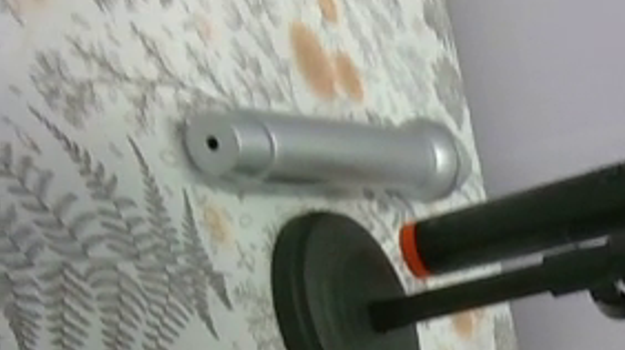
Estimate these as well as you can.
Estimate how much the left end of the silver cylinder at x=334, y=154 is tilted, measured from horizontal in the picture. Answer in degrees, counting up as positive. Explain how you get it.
Ends: left x=186, y=143; right x=468, y=165
Result: 4
